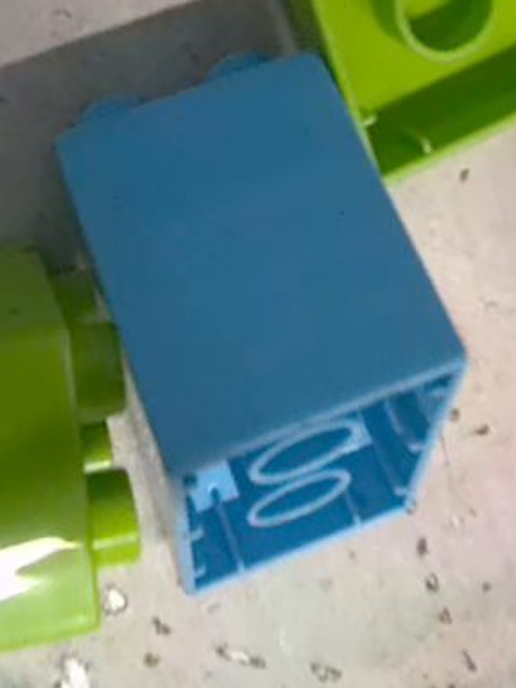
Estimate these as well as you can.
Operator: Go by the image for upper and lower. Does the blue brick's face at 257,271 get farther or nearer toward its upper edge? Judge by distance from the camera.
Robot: farther
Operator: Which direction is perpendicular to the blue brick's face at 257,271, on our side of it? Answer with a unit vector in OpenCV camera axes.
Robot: (-0.09, -0.33, -0.94)
